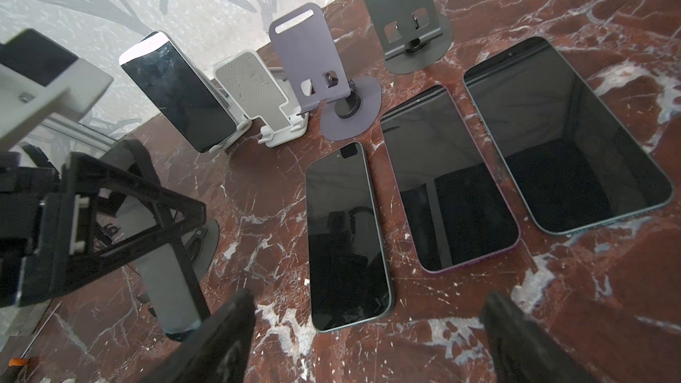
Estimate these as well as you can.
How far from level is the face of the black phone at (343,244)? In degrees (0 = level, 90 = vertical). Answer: 2°
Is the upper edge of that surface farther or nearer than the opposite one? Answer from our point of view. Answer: farther
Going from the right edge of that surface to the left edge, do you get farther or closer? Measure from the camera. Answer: farther
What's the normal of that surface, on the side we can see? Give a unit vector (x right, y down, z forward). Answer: [-0.52, -0.34, -0.78]
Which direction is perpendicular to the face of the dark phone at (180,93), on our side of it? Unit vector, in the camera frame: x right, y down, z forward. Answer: [0.05, 0.48, -0.88]
